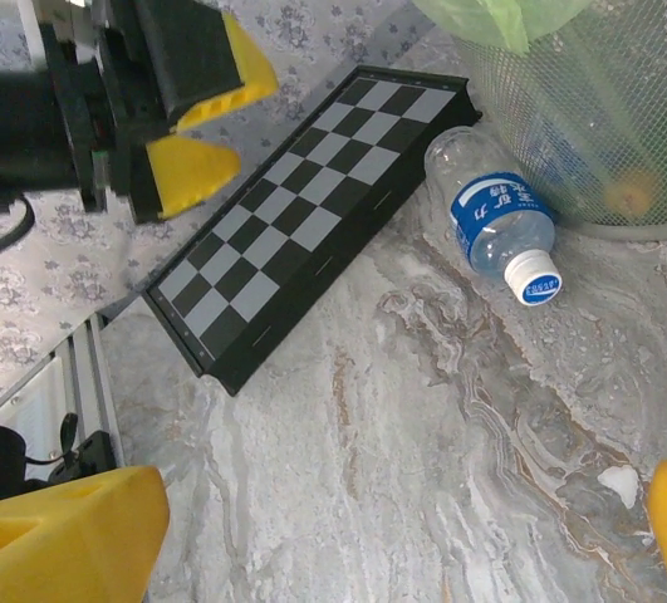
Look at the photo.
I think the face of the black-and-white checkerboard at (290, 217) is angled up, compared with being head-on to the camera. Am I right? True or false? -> true
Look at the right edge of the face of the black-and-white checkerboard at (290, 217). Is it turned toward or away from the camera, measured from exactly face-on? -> toward the camera
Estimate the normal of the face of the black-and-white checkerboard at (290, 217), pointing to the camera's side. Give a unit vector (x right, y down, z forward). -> [-0.54, -0.52, -0.66]
